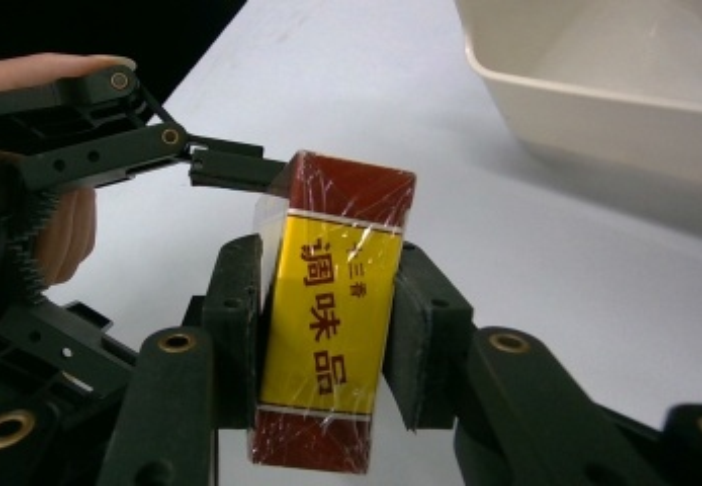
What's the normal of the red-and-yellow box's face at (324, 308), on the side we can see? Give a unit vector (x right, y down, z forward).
x=0.23, y=0.08, z=-0.97
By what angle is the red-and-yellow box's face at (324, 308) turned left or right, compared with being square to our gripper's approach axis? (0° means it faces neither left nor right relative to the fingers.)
4 degrees right
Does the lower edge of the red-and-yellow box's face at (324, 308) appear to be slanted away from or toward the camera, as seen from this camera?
away
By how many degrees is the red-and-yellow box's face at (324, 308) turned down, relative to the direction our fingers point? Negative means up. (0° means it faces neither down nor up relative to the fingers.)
-13
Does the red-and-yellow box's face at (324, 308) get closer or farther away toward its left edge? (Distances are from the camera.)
closer
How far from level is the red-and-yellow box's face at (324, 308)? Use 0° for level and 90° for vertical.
54 degrees
